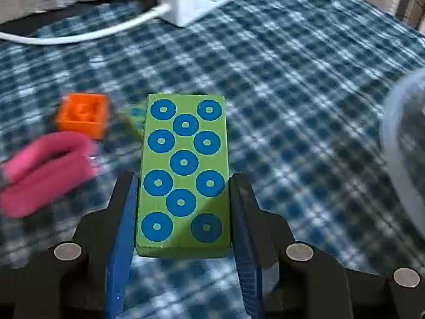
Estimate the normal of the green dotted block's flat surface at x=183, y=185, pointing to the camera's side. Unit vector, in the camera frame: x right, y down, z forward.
[0.02, -0.42, -0.91]

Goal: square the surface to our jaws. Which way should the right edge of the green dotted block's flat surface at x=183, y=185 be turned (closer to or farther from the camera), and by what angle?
turn it farther from the camera by 4°

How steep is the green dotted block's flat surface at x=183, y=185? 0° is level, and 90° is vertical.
11°

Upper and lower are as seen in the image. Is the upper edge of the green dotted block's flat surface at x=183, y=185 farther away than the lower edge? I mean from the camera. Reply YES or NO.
YES

